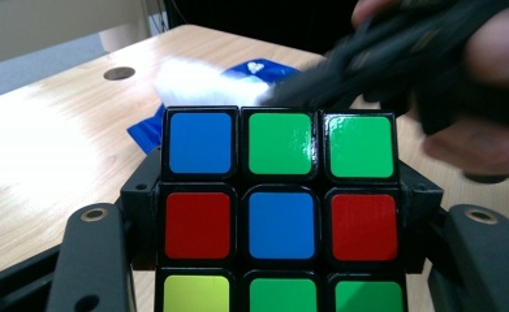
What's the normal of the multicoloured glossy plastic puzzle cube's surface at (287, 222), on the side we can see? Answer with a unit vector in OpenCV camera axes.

[0.00, -0.12, -0.99]

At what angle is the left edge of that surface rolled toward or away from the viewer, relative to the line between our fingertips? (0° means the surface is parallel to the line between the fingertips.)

away by 3°

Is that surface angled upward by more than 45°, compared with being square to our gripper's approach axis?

no

